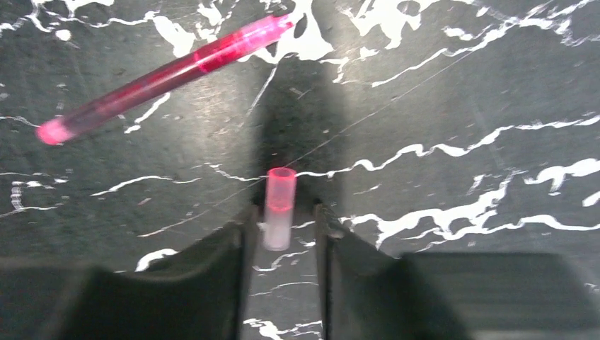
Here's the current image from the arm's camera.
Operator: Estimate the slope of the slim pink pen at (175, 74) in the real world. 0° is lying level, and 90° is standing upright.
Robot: 1 degree
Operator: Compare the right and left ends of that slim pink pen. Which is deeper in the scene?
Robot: left
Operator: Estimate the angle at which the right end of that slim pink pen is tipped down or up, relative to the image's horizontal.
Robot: up by 25 degrees
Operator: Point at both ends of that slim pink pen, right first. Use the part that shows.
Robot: (291, 19) and (39, 139)
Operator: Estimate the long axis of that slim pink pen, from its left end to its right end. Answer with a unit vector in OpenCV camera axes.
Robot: (0.92, -0.36, -0.15)
